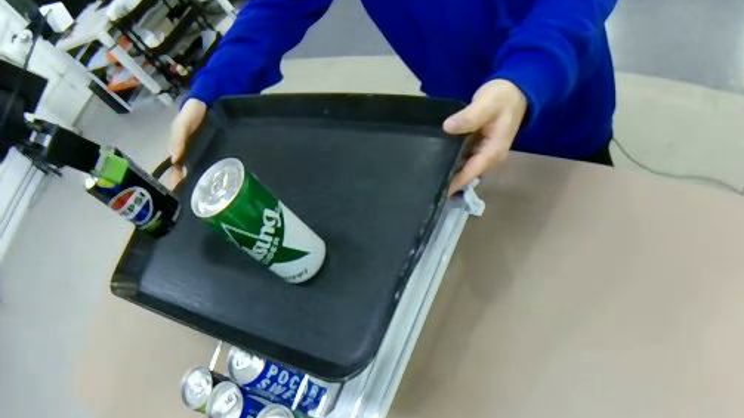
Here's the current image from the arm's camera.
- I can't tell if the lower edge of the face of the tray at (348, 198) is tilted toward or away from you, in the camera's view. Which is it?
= toward
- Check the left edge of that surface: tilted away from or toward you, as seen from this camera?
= away
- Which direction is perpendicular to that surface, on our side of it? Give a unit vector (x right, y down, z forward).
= [-0.45, -0.49, -0.75]
